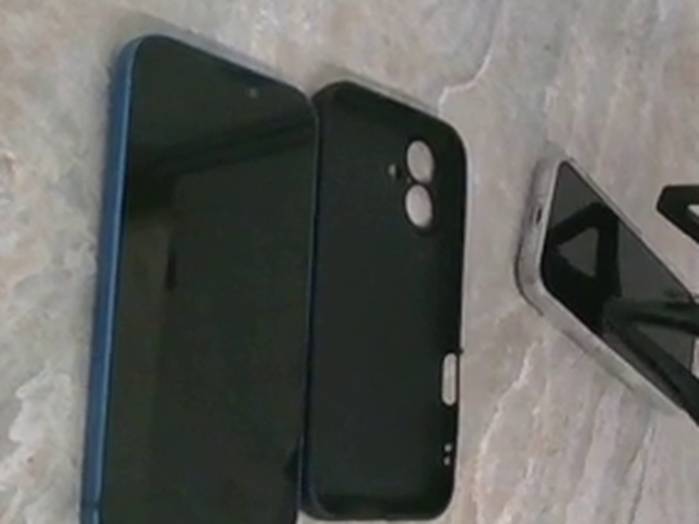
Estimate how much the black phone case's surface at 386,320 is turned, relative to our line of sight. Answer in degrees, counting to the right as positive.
49
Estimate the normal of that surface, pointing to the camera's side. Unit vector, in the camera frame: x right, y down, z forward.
[0.73, -0.13, -0.67]
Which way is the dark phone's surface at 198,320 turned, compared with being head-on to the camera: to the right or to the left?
Right
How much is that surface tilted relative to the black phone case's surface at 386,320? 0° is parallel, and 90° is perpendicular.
3 degrees
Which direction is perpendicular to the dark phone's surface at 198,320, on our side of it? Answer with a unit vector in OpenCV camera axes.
[0.70, -0.11, -0.70]
